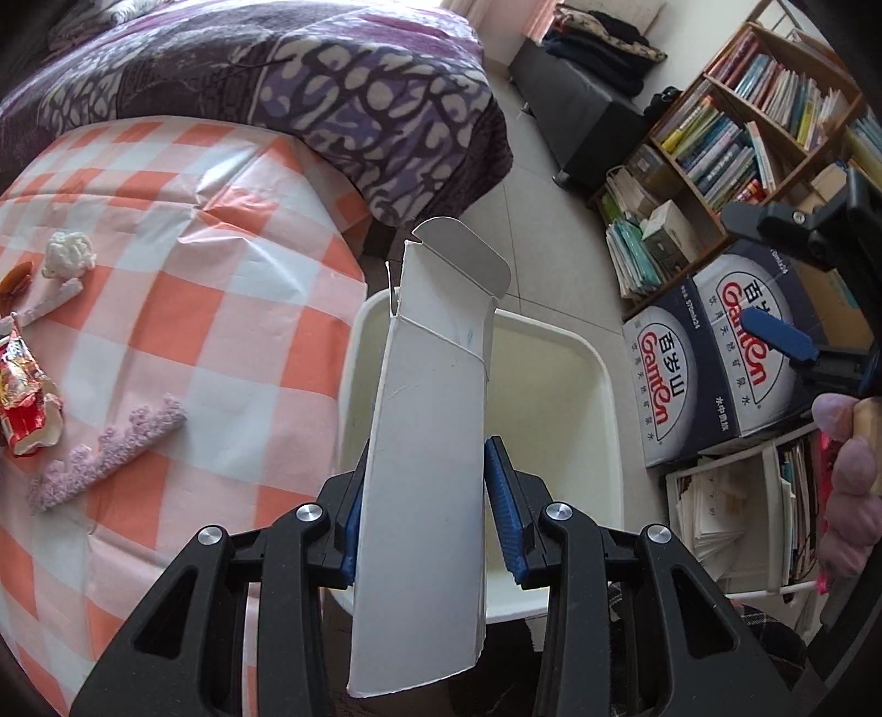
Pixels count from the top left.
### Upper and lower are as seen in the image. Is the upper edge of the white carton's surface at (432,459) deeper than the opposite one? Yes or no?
Yes.

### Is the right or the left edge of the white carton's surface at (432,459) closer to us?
Left.

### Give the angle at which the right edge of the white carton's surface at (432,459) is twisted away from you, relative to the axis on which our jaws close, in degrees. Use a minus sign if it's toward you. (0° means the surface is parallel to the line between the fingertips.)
25

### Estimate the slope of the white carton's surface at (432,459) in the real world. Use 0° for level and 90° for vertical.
12 deg.

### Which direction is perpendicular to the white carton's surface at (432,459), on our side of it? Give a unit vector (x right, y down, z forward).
[0.44, -0.53, -0.72]

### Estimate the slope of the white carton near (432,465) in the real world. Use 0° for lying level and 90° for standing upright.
9 deg.

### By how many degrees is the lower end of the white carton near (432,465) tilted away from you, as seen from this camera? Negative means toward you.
-36

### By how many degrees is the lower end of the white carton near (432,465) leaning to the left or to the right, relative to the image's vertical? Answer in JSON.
{"direction": "left", "degrees": 6}

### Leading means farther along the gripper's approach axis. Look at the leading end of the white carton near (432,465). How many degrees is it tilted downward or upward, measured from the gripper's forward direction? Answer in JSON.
{"direction": "up", "degrees": 38}

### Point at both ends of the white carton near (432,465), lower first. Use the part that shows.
(404,704) and (458,219)

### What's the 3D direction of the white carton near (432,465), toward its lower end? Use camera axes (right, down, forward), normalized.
[-0.09, 0.78, -0.61]

